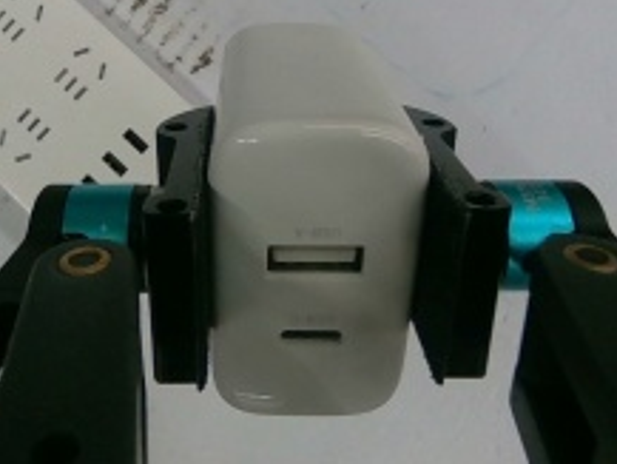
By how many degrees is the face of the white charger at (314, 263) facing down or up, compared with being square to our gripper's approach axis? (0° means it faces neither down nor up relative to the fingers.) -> Down by 2°.
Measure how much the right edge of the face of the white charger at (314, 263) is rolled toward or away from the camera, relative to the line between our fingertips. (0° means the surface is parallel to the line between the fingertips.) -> 0°.
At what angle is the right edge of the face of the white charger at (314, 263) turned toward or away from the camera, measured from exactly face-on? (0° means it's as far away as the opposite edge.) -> Away by 8°.
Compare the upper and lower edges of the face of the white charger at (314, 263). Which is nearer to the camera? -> Upper.
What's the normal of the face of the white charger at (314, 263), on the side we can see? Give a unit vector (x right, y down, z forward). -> (0.11, 0.49, -0.86)
